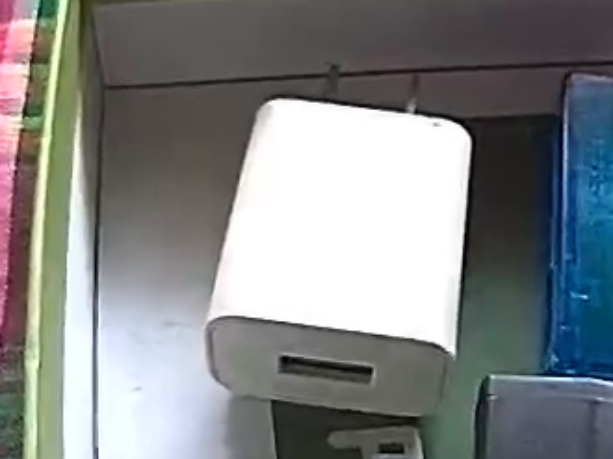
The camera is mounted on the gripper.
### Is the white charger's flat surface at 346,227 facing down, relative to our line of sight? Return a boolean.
False

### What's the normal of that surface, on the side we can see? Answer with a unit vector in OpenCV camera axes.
[0.02, -0.61, -0.79]

